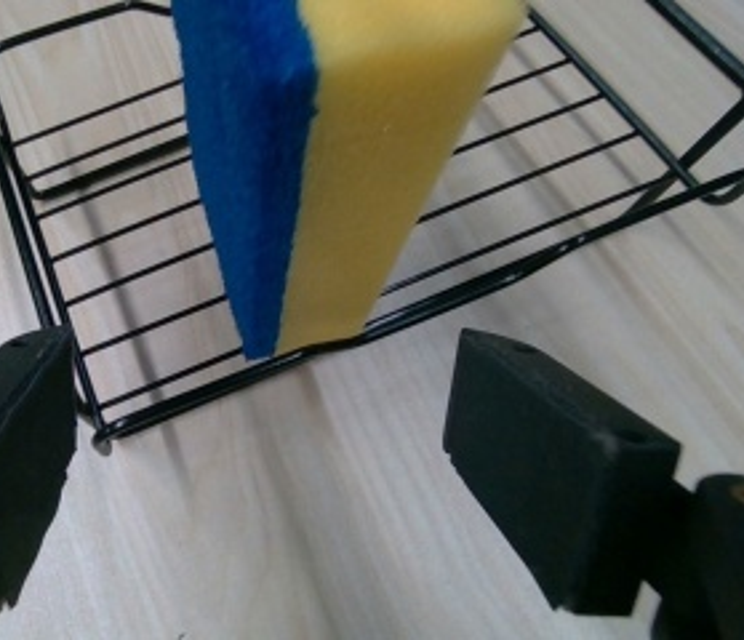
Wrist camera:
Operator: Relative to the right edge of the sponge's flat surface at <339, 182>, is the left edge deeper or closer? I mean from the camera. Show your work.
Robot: Normal (right, down, forward): [0.29, 0.88, -0.37]
Result: Closer.
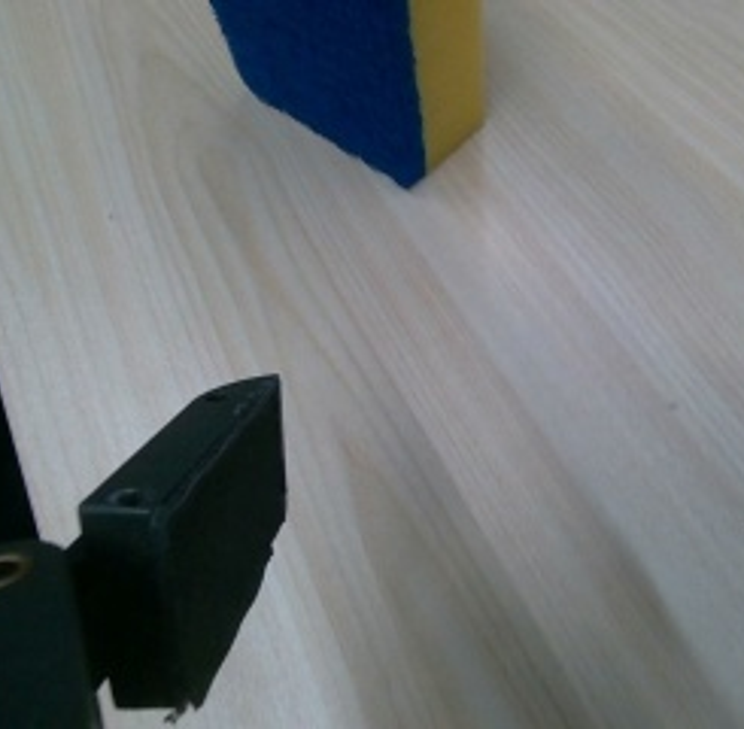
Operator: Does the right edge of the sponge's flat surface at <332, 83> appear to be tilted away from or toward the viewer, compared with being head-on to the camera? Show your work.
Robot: Normal (right, down, forward): [-0.65, 0.70, -0.29]
Result: Toward.
